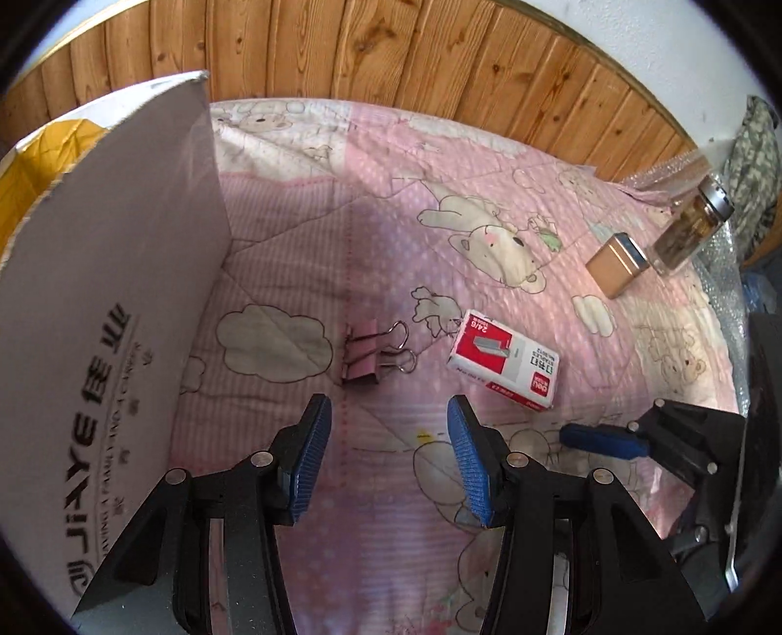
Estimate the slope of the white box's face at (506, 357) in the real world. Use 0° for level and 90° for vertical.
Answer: 4 degrees
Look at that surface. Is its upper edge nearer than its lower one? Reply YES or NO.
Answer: NO
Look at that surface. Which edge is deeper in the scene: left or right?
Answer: The right edge
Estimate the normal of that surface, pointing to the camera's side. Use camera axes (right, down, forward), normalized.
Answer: x=0.15, y=-0.49, z=-0.86
